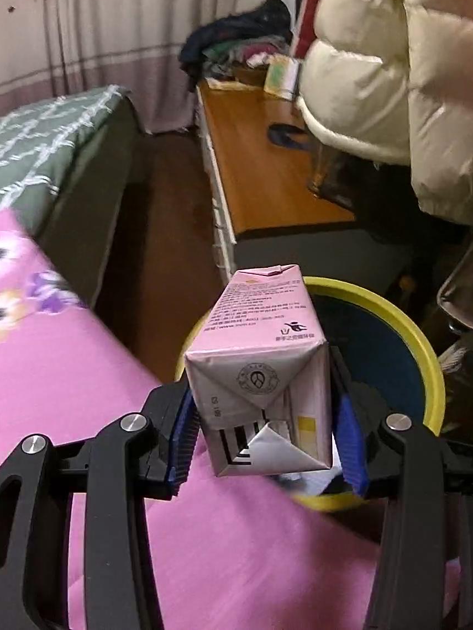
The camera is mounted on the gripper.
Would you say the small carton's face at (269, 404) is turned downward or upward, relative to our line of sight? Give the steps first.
Normal (right, down, forward): x=-0.12, y=0.21, z=-0.97
Result: downward
